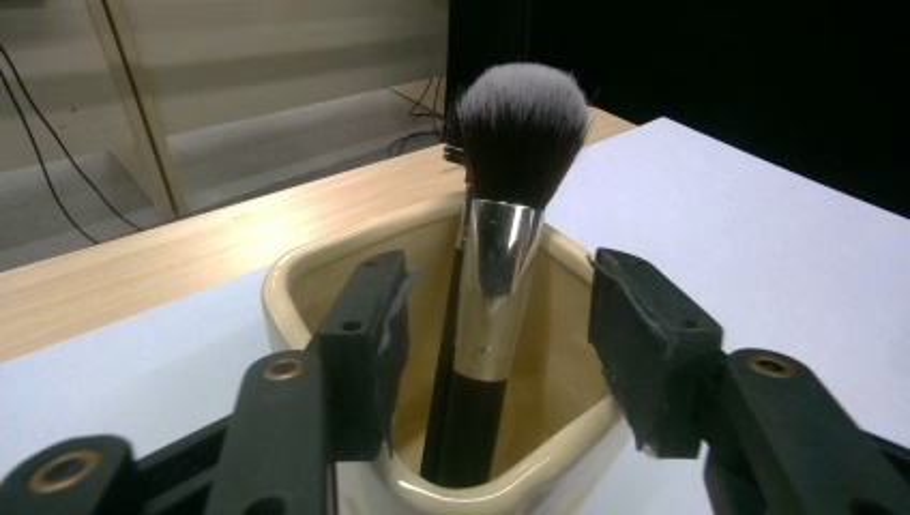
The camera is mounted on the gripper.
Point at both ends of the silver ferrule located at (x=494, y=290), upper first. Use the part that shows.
(x=508, y=203) and (x=479, y=379)
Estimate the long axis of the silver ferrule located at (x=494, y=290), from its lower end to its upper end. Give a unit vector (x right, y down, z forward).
(0.14, -0.97, -0.17)
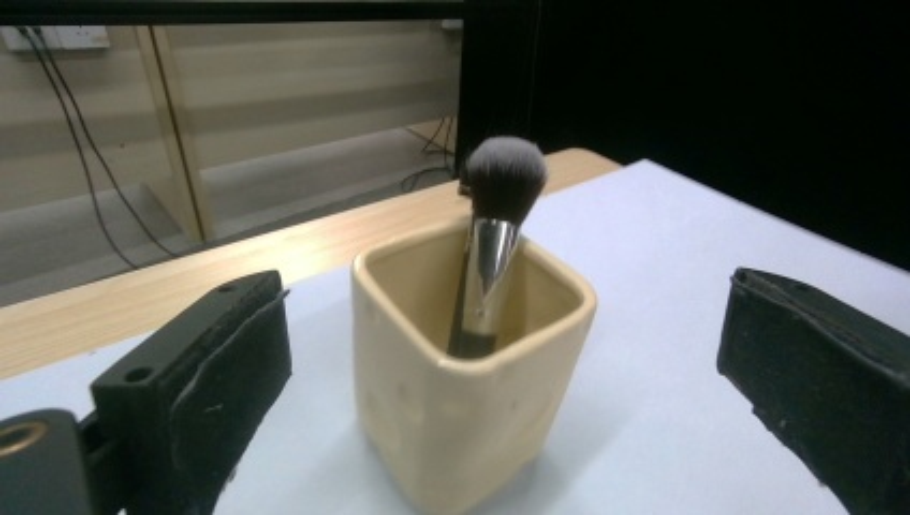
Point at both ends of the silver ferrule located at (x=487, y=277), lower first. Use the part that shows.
(x=477, y=334) and (x=496, y=220)
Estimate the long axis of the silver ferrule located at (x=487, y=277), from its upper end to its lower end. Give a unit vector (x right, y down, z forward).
(-0.16, 0.99, 0.06)
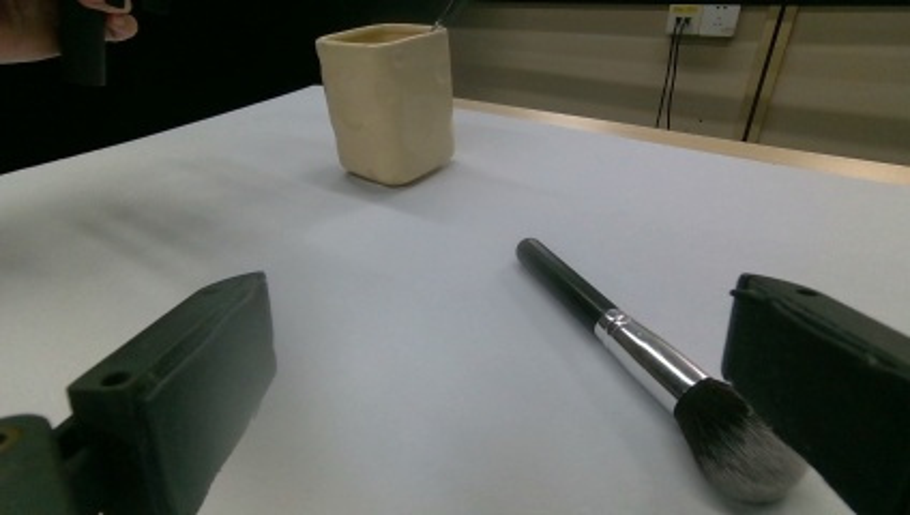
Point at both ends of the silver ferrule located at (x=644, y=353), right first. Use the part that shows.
(x=689, y=394) and (x=602, y=315)
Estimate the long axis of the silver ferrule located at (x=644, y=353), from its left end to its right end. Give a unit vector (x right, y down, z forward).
(0.37, 0.46, -0.80)
